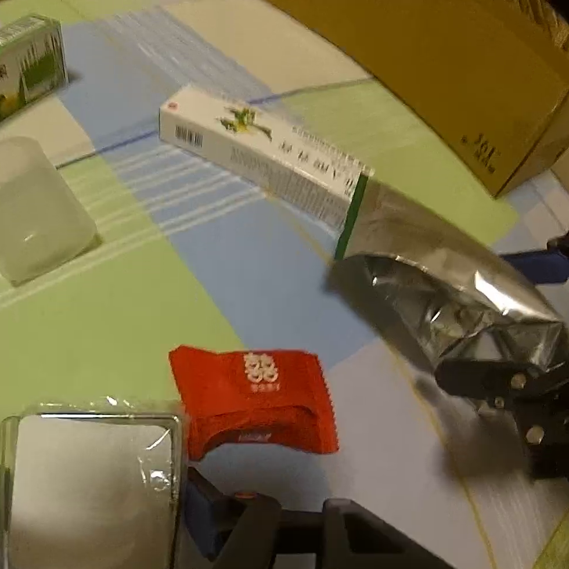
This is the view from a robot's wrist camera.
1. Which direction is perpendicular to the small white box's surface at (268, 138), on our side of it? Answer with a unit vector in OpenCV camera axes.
[0.29, -0.50, -0.81]
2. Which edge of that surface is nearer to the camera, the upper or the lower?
Lower.
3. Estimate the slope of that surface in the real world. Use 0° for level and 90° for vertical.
1°.
